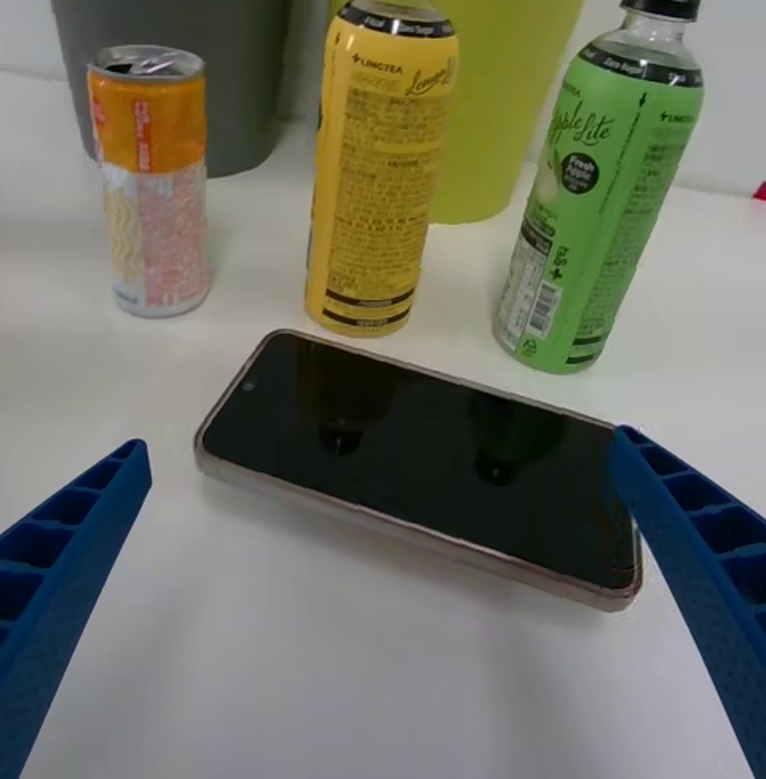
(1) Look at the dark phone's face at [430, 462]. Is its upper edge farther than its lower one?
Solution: Yep
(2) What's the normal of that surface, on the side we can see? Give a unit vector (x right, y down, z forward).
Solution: x=0.13, y=-0.71, z=-0.69
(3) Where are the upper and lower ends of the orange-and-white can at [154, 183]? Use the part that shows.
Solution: [144, 45] and [164, 315]
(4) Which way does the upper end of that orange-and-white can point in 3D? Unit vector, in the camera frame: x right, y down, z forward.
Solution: x=0.12, y=-0.72, z=-0.68
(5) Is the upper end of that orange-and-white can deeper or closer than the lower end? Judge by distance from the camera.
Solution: Closer
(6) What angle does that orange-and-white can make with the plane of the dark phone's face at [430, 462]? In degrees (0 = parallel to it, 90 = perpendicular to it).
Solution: 89°
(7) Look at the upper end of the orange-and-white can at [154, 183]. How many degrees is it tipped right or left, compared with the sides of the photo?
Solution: 4° left
